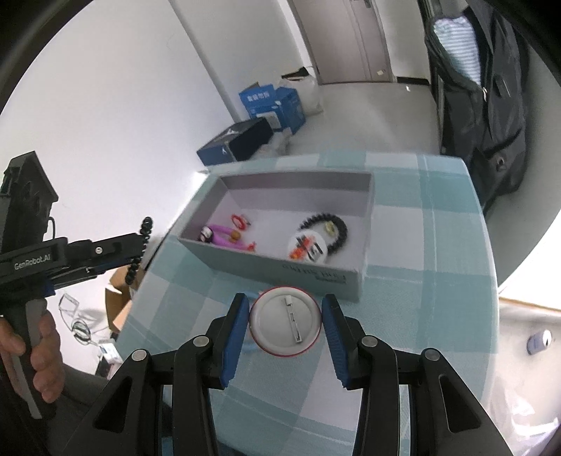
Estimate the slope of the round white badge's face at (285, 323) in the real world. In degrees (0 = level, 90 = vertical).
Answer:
22°
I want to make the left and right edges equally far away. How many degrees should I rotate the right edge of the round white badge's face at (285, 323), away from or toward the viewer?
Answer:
Turn it toward the viewer by 1°
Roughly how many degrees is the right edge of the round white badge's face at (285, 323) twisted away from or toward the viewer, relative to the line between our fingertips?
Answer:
Away by 1°
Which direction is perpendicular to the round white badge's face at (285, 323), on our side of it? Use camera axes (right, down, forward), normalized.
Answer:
x=0.00, y=-0.50, z=-0.87
